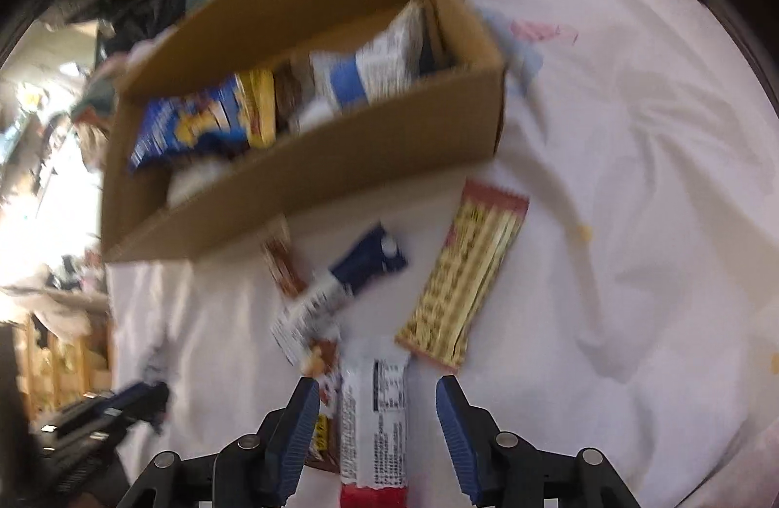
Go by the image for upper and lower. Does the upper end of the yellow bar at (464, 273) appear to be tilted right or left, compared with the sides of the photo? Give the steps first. Ends: upper (501, 185); lower (423, 359)
Result: Right
